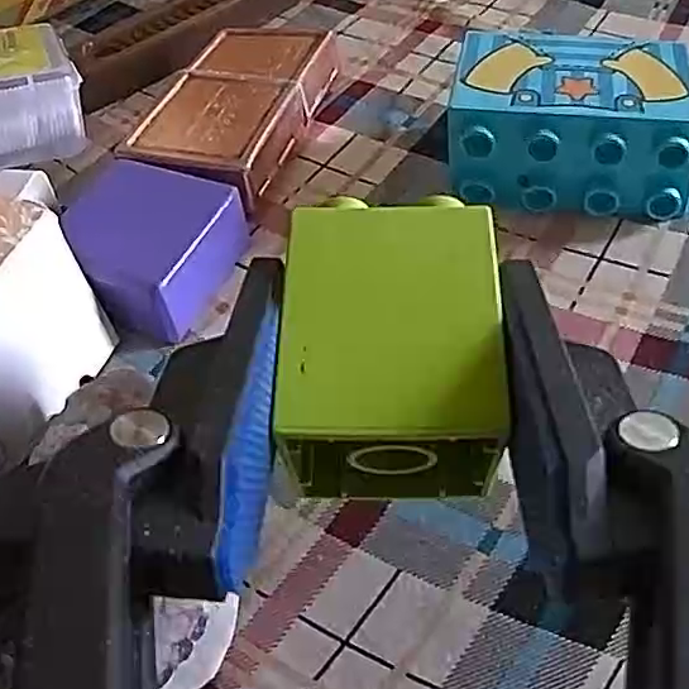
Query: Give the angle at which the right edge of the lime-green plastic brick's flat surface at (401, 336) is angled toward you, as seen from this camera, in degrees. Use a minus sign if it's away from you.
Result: 1
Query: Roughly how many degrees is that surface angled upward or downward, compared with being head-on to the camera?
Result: 29° up
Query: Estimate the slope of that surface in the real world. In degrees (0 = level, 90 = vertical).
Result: 12°
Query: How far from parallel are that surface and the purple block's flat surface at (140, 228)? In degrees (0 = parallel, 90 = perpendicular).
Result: 9°
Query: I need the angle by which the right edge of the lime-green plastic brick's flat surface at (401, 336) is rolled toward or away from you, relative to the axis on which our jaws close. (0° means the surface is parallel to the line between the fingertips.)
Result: 2° toward
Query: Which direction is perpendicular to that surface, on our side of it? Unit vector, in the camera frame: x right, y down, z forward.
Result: (-0.07, -0.47, -0.88)
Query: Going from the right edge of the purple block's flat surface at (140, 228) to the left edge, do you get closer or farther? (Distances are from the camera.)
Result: farther
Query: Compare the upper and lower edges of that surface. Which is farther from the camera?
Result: upper
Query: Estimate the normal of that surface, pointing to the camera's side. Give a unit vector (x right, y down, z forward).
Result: (-0.09, -0.60, -0.79)
